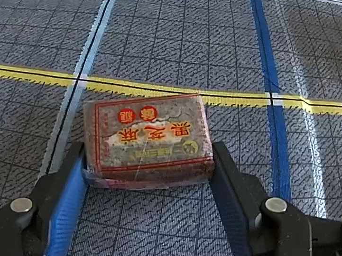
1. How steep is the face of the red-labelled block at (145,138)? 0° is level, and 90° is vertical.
5 degrees
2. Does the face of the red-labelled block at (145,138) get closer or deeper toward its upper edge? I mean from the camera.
deeper
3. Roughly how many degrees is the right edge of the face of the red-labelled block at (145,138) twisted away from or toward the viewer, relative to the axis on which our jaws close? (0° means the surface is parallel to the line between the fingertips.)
2 degrees toward
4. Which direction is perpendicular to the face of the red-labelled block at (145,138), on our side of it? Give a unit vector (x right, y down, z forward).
[0.04, -0.41, -0.91]
